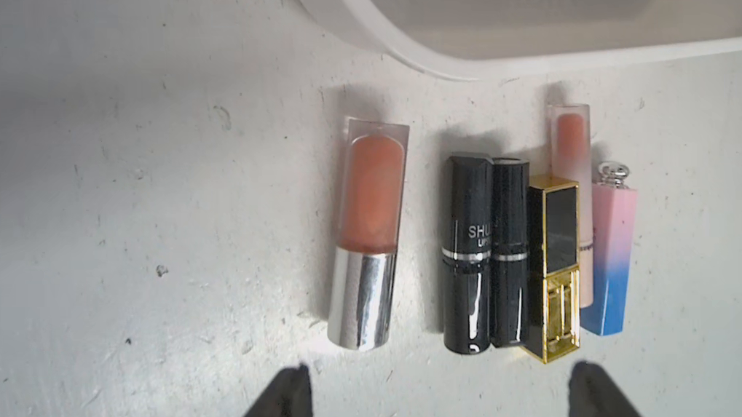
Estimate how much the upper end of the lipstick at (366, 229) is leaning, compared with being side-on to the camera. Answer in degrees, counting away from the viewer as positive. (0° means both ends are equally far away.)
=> -10
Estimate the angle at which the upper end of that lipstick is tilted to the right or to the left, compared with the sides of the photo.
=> to the right by 5 degrees
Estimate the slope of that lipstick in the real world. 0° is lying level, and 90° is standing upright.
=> 4 degrees
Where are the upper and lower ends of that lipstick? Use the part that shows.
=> (376, 121) and (356, 349)
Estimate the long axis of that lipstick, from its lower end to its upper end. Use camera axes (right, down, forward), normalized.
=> (0.09, -0.99, -0.13)
